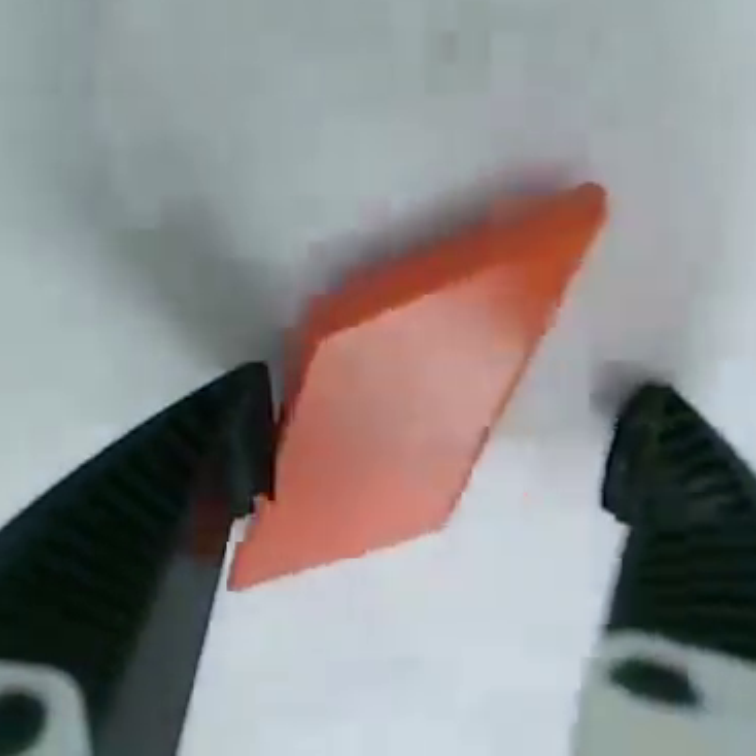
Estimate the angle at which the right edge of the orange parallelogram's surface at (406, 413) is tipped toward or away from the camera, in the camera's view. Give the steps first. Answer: Normal (right, down, forward): x=0.04, y=0.63, z=-0.78
Result: 5 degrees away from the camera
